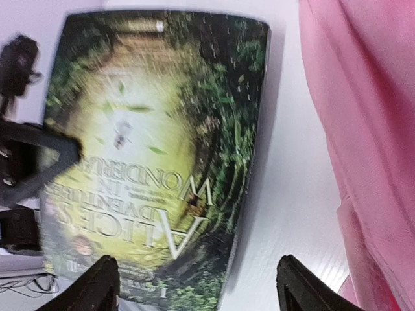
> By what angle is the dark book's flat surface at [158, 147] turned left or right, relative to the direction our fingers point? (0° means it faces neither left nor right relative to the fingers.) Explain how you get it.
Normal (right, down, forward): (-0.05, 0.08, -1.00)
Fingers: (-0.02, -0.44, 0.90)
Result: 4° left
